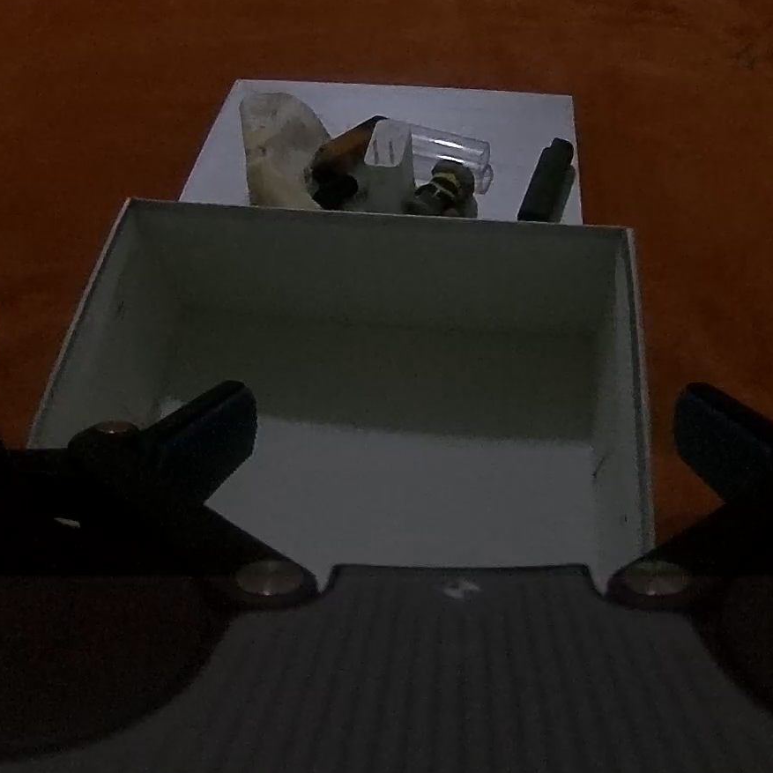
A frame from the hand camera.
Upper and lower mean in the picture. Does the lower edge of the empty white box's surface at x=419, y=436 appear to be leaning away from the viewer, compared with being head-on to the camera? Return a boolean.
False
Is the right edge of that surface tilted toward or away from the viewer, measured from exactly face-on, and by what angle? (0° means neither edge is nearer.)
3° toward the viewer.
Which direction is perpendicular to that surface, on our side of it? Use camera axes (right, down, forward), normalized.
[-0.08, -0.42, -0.90]
